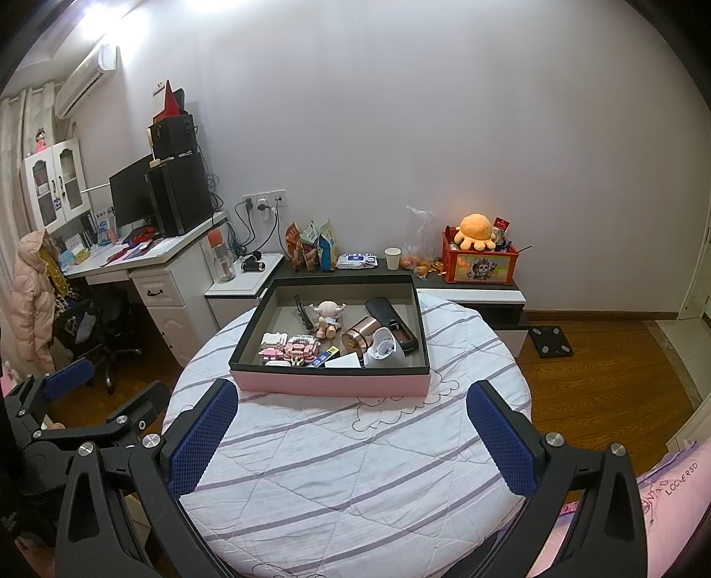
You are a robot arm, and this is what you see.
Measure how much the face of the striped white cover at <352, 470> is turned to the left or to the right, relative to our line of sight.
5° to the left
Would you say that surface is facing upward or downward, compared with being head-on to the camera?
Upward
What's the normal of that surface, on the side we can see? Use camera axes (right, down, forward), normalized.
x=-0.08, y=-0.85, z=-0.53
